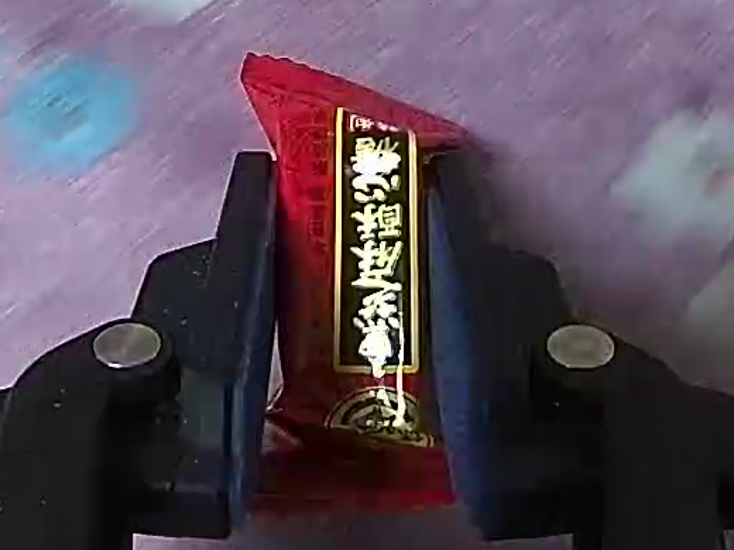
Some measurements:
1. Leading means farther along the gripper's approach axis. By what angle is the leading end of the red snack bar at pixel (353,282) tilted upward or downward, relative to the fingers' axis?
40 deg upward
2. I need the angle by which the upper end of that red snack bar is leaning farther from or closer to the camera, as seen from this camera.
13 deg farther from the camera
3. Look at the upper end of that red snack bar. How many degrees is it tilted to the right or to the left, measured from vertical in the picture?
1 deg to the right
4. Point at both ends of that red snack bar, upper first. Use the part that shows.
(355,50) and (350,511)
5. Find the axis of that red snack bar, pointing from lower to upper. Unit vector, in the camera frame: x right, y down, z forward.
x=0.00, y=-0.97, z=0.22
